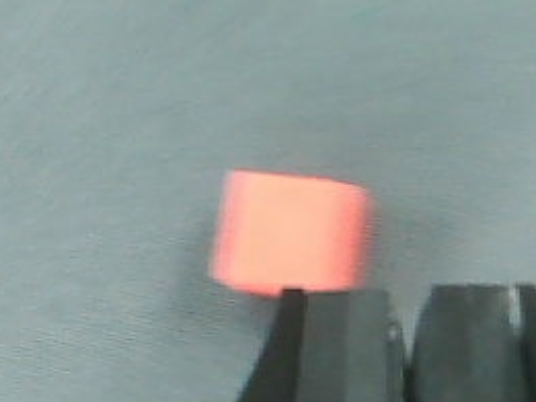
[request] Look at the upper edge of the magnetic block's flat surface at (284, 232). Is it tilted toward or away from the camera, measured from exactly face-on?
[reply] Away.
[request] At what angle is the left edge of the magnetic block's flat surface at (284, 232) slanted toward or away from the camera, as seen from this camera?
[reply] 7 deg away.
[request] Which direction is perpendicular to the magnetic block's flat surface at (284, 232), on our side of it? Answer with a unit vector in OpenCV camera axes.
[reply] x=-0.13, y=-0.24, z=-0.96
